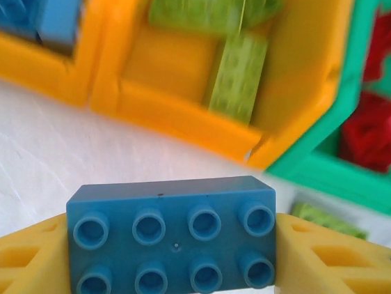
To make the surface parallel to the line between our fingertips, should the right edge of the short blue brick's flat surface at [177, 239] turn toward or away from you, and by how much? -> turn it toward me by 6 deg
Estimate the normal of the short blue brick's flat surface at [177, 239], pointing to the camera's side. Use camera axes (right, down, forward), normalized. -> x=0.19, y=0.07, z=-0.98
